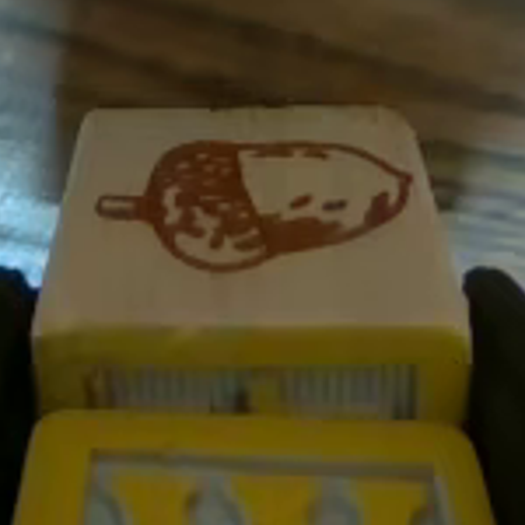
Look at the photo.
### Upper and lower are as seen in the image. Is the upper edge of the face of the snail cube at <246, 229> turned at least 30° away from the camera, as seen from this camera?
yes

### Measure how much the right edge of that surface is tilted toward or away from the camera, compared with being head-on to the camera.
toward by 1°

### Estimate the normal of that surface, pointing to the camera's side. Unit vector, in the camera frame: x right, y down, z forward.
x=0.00, y=-0.79, z=-0.62

